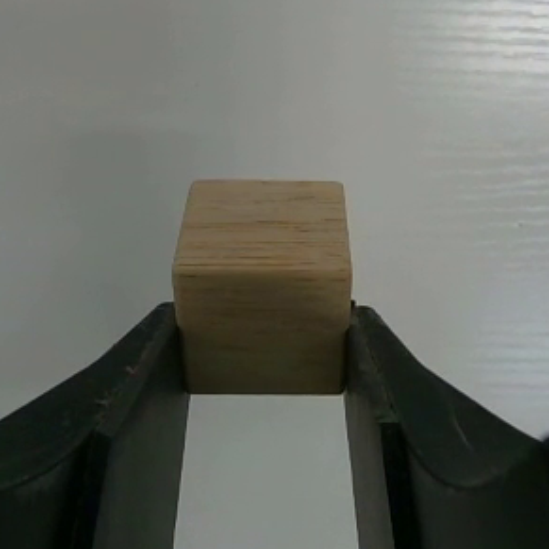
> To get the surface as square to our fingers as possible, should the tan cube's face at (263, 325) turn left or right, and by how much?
turn it 2 degrees right
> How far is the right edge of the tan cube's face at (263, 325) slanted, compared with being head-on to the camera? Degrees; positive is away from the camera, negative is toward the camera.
-5
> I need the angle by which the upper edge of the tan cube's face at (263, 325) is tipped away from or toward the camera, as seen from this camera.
39 degrees toward the camera
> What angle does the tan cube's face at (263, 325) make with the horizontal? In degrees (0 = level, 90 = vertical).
17 degrees
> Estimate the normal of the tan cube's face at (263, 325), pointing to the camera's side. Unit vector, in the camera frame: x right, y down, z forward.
[-0.06, 0.57, -0.82]
